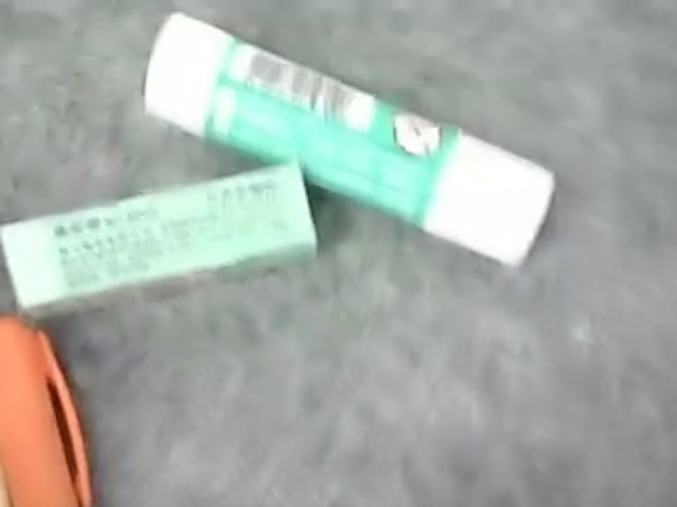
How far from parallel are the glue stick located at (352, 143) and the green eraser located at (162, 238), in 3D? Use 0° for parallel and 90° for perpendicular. 37 degrees.
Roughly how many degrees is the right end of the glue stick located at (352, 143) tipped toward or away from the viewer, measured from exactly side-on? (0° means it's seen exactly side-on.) Toward by 6 degrees.
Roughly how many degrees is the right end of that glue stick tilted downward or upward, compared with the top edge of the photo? Down by 24 degrees.
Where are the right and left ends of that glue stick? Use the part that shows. (539, 226) and (151, 54)
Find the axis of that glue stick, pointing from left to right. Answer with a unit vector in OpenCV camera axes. (0.92, 0.39, -0.08)
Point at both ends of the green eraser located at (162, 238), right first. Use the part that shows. (309, 206) and (8, 271)
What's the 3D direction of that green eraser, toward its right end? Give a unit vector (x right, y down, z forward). (0.97, -0.21, 0.12)
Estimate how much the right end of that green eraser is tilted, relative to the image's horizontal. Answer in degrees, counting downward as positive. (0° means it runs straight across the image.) -12
